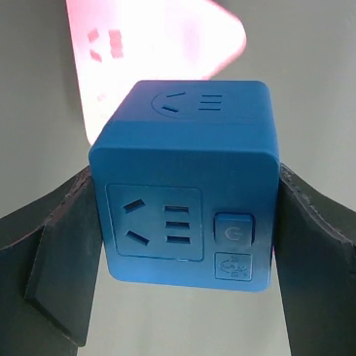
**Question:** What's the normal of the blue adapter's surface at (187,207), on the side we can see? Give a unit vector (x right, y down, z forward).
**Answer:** (-0.15, 0.52, -0.84)

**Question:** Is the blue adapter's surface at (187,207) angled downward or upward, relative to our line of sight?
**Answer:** Down

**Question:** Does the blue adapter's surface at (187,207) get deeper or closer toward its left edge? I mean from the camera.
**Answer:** Deeper

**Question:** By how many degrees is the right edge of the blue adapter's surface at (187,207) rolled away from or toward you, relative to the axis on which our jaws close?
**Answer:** Toward by 6 deg

